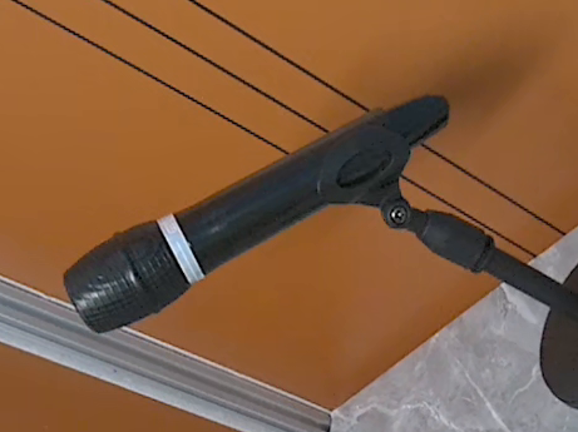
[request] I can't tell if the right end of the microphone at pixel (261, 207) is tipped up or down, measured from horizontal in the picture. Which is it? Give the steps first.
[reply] Ends: right (449, 110); left (72, 305)
Result: Up.
